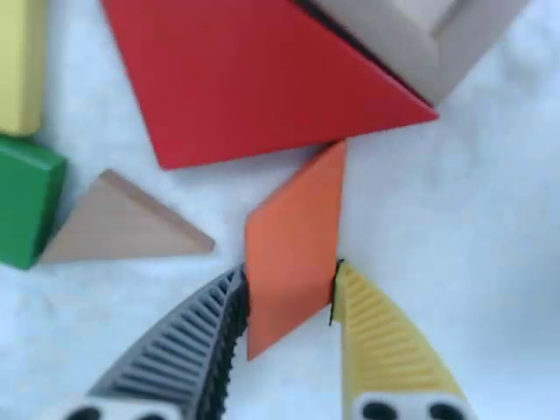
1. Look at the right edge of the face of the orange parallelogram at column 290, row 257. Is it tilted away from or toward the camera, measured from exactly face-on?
Away
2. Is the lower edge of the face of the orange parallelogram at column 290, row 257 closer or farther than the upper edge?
Farther
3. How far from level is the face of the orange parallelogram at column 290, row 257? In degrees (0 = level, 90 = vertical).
11°
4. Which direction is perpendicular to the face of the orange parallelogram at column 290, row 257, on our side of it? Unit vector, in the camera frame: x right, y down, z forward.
[0.17, 0.42, -0.89]
